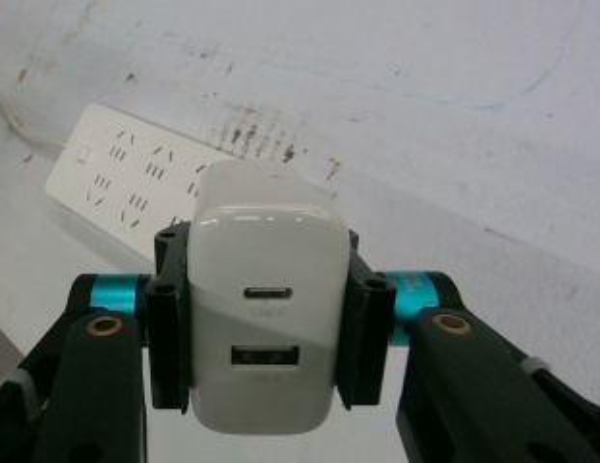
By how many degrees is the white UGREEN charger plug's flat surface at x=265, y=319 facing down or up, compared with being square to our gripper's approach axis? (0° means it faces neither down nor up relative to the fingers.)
Up by 1 deg.
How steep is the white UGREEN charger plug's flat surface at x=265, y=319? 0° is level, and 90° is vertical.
42 deg.
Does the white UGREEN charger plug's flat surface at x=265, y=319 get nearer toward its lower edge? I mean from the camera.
No.
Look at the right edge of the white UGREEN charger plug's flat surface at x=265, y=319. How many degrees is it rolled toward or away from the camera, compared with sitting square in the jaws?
Toward by 1 deg.
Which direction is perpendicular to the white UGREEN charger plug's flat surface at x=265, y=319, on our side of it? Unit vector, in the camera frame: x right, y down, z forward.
(0.18, 0.30, -0.94)
